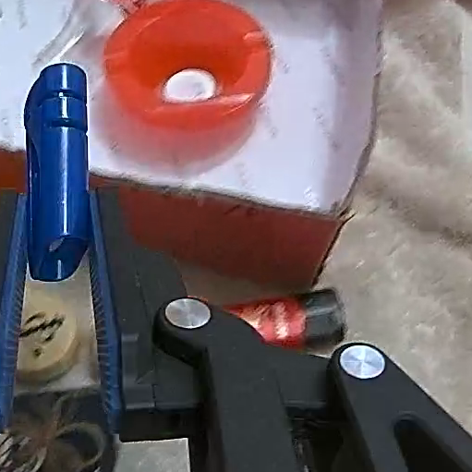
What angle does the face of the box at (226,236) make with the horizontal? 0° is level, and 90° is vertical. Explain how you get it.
Normal (right, down, forward): [-0.22, 0.86, -0.46]
Up: [0.06, -0.44, -0.90]
Result: 89°
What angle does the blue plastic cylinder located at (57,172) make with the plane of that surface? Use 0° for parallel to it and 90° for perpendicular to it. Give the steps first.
Ends: upper (58,63); lower (57,282)
Axis, lower to upper (right, down, forward): [-0.13, -0.95, 0.27]
Other normal: [-0.22, 0.86, -0.46]
Result: 67°
